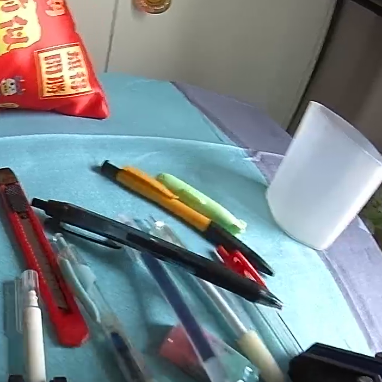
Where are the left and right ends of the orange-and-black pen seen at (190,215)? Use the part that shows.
(102,163) and (272,274)
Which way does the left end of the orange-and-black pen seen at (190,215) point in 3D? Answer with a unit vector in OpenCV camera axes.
(-0.85, -0.50, 0.13)
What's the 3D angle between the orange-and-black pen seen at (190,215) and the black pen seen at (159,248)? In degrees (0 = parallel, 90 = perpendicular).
12 degrees.
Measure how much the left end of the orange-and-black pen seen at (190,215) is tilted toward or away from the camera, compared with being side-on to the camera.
Away from the camera by 6 degrees.
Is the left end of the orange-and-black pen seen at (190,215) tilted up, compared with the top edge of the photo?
Yes.
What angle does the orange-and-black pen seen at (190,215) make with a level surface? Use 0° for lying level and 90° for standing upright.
0 degrees.
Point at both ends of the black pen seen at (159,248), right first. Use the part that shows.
(282,305) and (31,201)
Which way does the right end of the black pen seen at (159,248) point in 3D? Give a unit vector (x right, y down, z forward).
(0.94, 0.32, -0.11)
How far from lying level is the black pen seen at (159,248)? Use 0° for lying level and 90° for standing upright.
10 degrees.
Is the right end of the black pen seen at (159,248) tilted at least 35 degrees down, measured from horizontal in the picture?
No.
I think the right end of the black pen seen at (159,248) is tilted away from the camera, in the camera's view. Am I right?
No.
